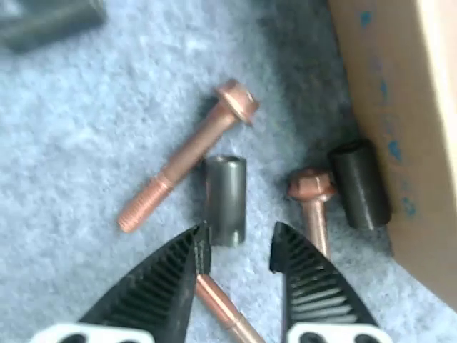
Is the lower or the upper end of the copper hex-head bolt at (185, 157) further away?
Lower
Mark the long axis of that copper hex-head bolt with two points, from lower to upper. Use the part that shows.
(120, 228) and (247, 90)
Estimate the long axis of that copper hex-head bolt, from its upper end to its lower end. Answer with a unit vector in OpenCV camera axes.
(-0.68, 0.70, 0.22)
